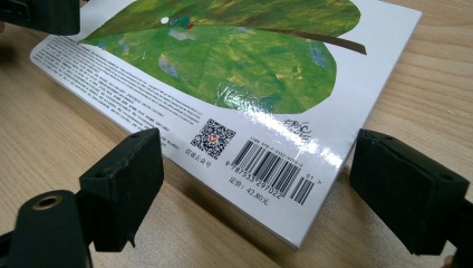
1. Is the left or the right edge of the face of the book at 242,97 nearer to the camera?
right
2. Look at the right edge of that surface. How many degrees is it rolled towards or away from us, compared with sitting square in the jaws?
10 degrees towards
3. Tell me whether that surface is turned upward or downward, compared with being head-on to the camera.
up
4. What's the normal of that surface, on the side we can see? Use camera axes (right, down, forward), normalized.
x=-0.16, y=-0.44, z=-0.89
